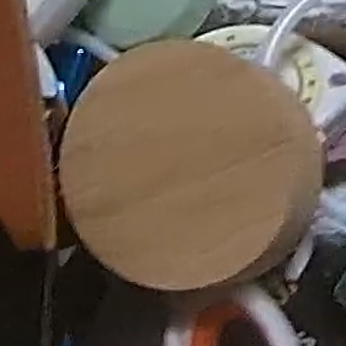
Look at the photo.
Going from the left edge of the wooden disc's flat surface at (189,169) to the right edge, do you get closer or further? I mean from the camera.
closer
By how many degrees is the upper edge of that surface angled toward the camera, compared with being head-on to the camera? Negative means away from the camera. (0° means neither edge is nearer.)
-4
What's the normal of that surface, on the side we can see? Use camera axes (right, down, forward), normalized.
[-0.51, -0.05, -0.86]
